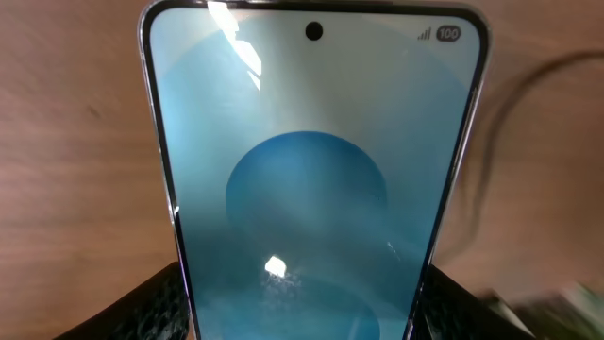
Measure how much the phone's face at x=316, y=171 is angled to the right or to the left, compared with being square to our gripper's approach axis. Left by 1°
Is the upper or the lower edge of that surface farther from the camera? Lower
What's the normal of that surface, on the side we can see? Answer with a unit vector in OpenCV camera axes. [-0.03, 0.41, -0.91]
